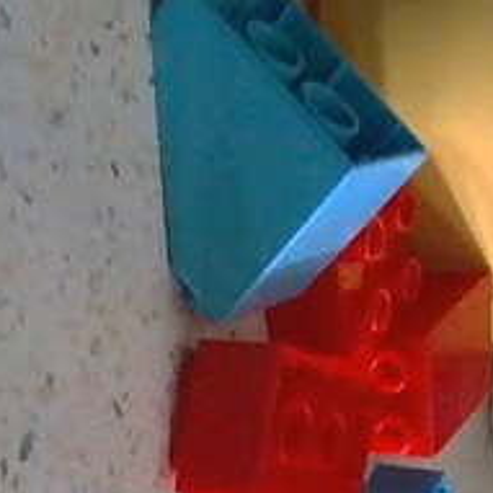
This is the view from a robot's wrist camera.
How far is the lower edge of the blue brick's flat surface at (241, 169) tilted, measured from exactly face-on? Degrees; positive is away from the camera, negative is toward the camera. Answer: 7
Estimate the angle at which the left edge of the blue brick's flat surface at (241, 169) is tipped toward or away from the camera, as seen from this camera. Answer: Away from the camera by 31°
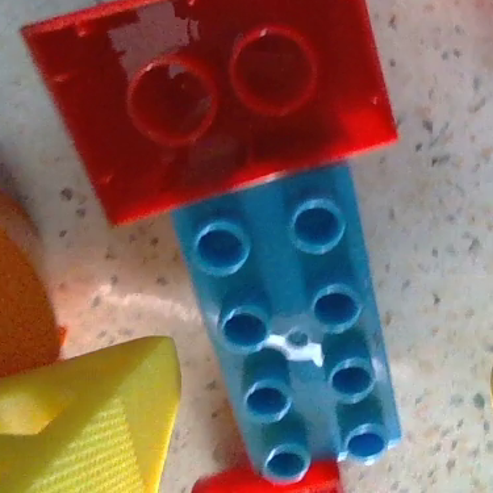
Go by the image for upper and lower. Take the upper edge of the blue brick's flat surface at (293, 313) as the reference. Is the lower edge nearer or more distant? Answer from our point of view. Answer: More distant
